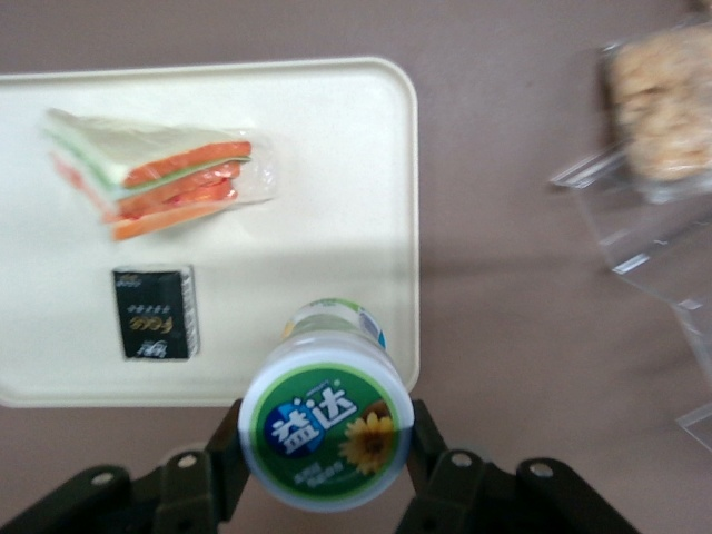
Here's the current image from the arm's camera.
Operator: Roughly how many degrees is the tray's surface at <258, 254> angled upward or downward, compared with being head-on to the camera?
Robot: 11° down
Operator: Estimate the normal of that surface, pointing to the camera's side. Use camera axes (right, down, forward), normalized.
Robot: [-0.05, 0.21, -0.98]
